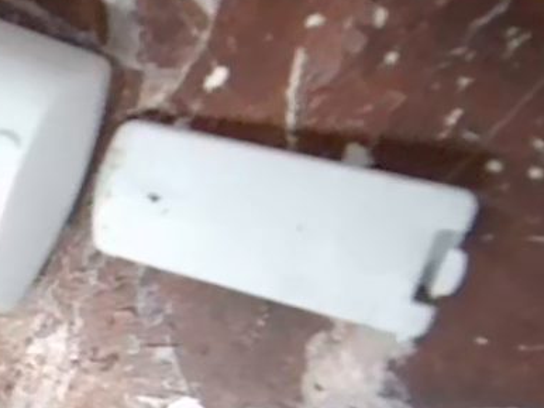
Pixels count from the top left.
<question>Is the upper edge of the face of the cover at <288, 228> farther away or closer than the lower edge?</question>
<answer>closer</answer>
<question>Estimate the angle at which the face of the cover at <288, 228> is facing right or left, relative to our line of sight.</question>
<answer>left by 7°</answer>
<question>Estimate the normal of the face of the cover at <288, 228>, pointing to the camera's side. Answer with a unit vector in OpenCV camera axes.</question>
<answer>x=-0.14, y=0.15, z=-0.98</answer>
